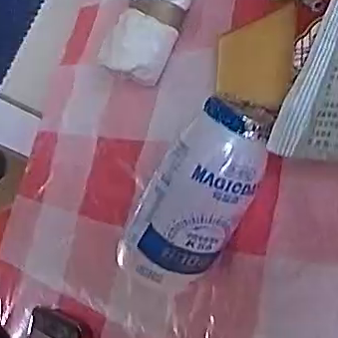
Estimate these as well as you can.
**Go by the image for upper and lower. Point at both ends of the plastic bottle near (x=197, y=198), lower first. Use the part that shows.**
(x=147, y=282) and (x=245, y=112)

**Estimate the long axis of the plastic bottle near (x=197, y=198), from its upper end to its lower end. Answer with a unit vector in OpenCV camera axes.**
(-0.44, 0.84, 0.30)

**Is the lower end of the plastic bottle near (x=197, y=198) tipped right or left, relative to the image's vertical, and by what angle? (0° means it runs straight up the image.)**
Left by 30 degrees.

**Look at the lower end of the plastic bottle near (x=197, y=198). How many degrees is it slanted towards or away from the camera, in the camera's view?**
Away from the camera by 20 degrees.

